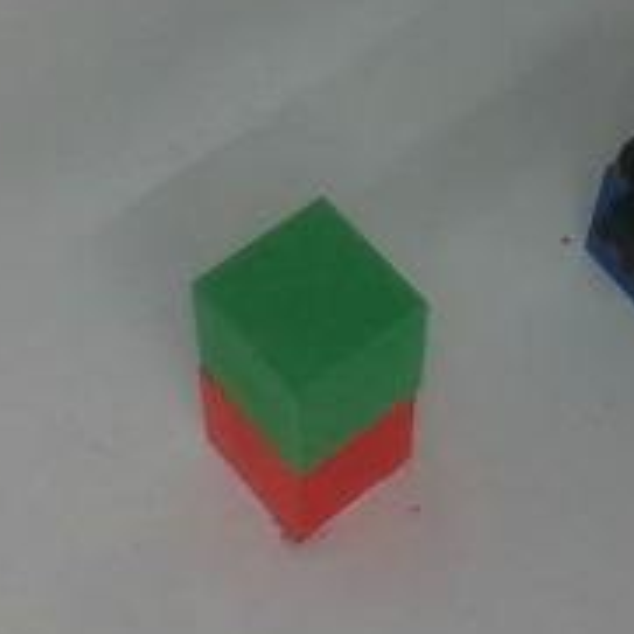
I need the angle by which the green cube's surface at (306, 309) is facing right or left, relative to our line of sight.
Left by 3 degrees
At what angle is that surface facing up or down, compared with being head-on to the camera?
Up by 28 degrees
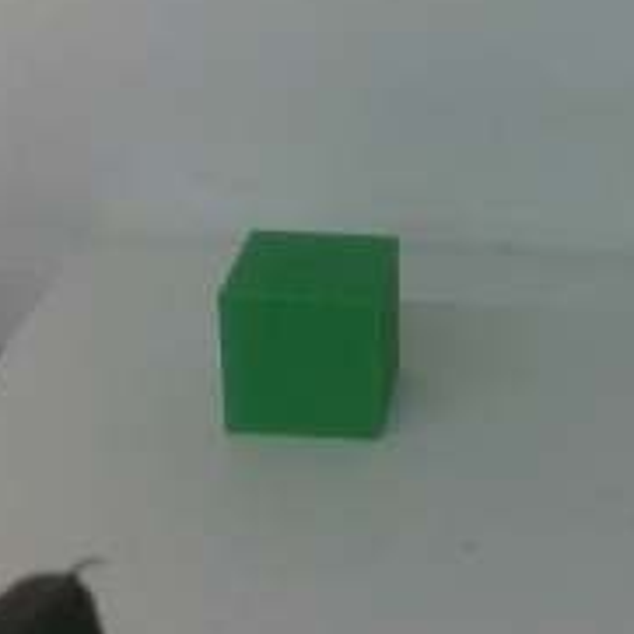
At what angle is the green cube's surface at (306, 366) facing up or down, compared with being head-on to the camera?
Down by 35 degrees
